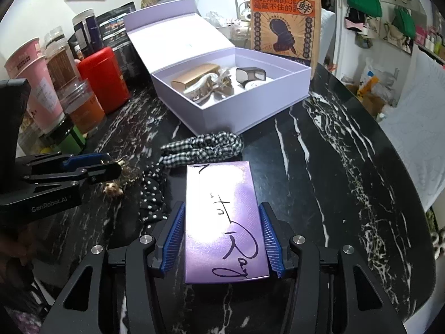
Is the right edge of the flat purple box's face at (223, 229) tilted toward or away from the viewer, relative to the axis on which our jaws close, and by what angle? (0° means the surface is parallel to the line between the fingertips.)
1 deg toward

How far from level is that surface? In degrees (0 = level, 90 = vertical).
6 deg

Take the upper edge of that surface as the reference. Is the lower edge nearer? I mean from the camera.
yes

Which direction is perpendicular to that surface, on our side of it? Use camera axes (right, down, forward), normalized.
[-0.01, -0.61, -0.80]

